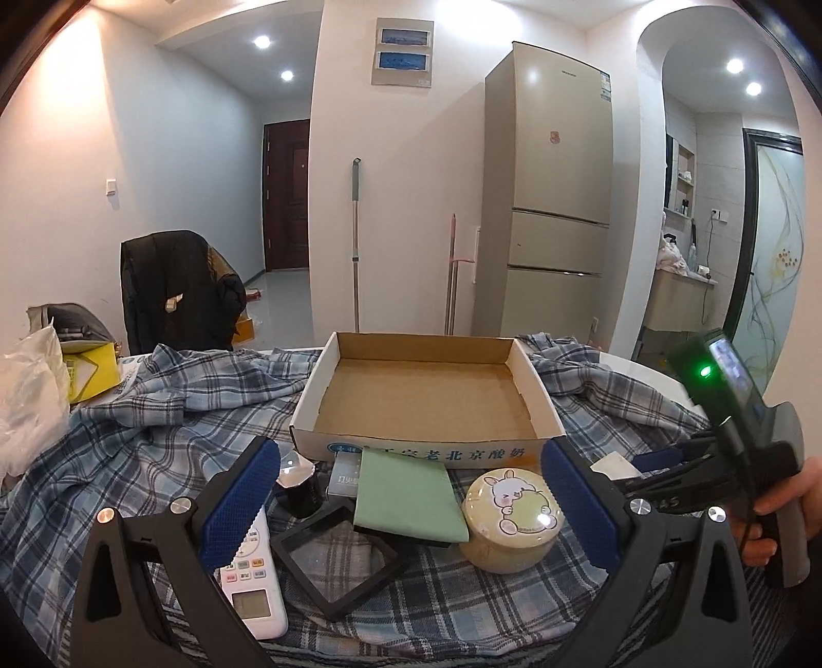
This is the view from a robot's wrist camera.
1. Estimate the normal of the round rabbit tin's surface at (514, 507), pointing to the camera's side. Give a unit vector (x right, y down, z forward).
(0.03, -0.92, -0.39)
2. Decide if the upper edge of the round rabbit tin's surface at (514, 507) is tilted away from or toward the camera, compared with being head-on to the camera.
Away
